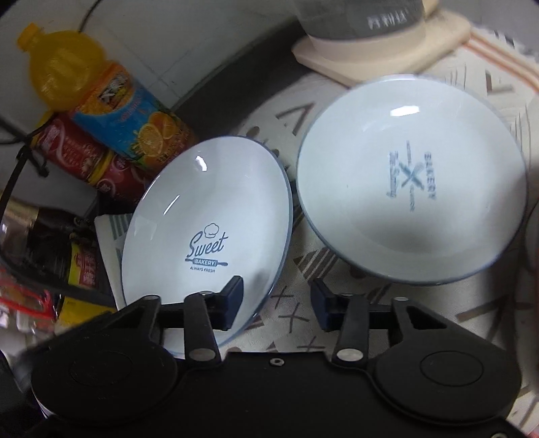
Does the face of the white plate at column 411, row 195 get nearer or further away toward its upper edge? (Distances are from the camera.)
Further away
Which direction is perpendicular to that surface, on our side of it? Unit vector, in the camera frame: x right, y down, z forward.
[-0.42, -0.31, -0.85]
